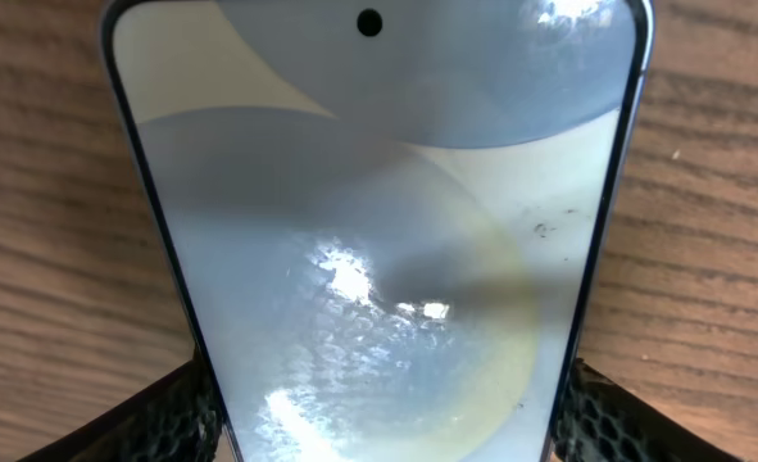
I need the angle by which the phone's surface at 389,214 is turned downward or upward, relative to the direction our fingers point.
0 degrees
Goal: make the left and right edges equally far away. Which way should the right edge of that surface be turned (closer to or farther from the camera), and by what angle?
0 degrees
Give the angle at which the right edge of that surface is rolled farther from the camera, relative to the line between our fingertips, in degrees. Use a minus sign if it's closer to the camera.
1
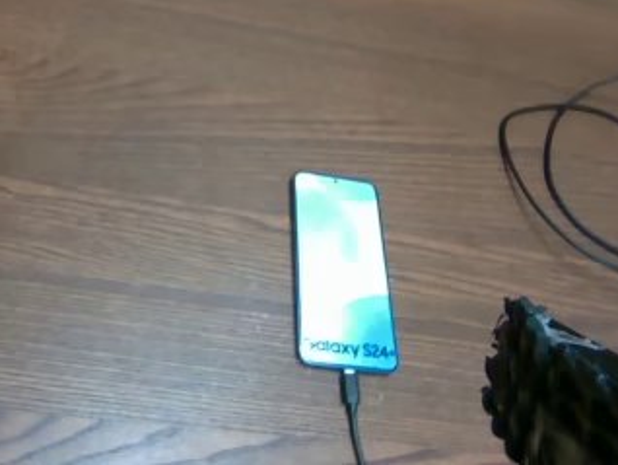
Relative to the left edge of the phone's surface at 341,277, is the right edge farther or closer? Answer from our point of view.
farther
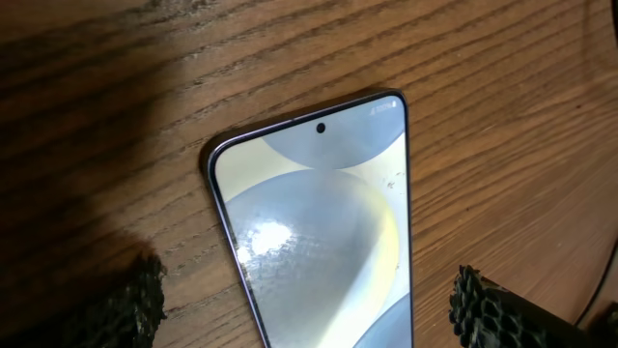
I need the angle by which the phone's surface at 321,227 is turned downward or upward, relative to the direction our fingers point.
upward by 6 degrees
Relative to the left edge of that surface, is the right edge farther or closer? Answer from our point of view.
farther
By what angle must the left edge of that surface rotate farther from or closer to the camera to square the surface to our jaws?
turn it farther from the camera by 29 degrees
